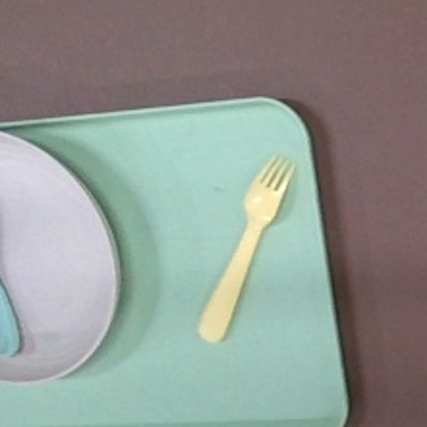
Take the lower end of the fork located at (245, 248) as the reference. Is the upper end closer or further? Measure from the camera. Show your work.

Ends: upper (281, 156); lower (209, 341)
Axis, lower to upper (right, down, forward): (0.32, -0.88, -0.36)
Result: Closer

